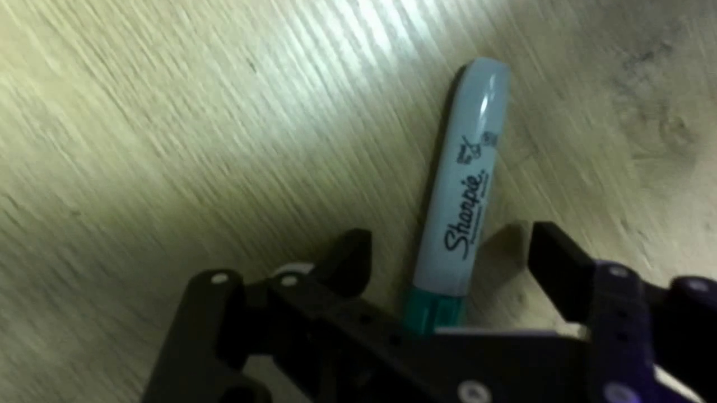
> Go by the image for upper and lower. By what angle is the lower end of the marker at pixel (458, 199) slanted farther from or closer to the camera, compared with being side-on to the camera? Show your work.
Ends: lower (427, 335); upper (490, 59)
Axis, upper to lower (right, down, forward): [-0.21, 0.98, 0.06]
Result: 0 deg
